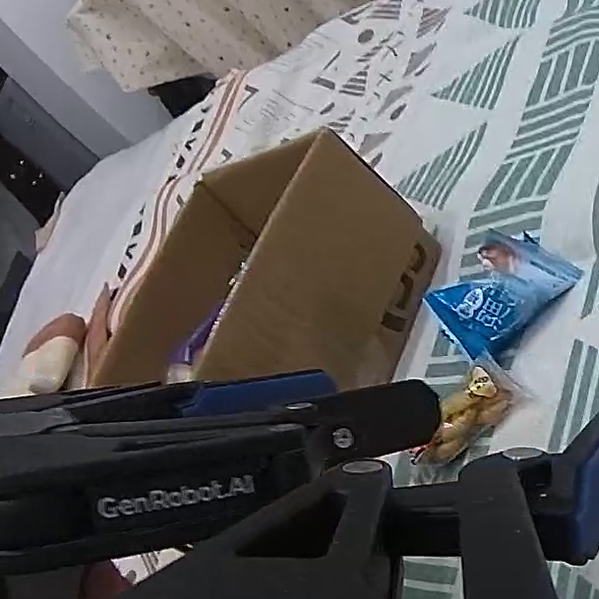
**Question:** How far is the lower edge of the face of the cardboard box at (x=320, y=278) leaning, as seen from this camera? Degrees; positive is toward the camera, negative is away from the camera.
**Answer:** 7

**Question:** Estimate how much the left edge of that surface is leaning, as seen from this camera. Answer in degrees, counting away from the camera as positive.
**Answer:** -33

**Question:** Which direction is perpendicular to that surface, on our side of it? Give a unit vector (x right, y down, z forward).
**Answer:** [0.51, -0.08, -0.85]

